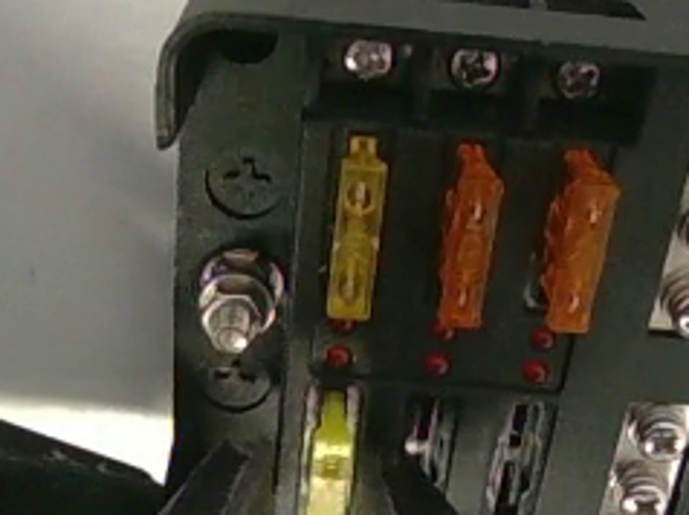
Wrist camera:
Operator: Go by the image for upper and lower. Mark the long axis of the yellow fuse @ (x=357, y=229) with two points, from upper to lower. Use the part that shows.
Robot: (x=367, y=136) and (x=347, y=321)
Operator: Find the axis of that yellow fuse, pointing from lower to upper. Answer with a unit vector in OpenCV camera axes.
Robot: (0.09, -0.92, -0.39)
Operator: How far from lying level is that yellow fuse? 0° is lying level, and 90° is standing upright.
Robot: 4 deg
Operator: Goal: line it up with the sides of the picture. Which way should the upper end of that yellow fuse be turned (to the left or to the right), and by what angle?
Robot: Turn it 6 deg left
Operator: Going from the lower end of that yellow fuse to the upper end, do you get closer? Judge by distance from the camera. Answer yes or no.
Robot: Yes
